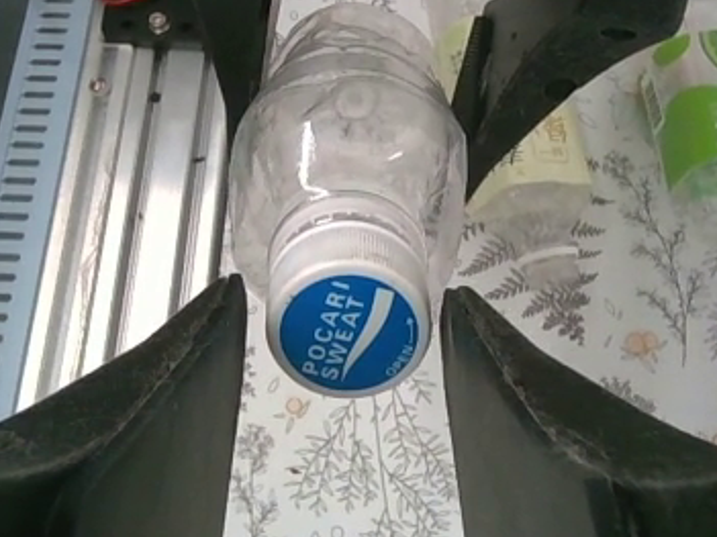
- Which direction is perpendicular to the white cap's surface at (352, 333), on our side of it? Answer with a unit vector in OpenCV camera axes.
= [0.04, 0.50, -0.86]
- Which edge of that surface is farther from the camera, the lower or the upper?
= lower
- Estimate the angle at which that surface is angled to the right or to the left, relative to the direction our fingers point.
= right by 2 deg
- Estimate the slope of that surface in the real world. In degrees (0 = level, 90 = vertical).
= 48 deg
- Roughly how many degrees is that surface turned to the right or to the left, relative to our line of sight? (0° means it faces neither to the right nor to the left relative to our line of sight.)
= right by 2 deg
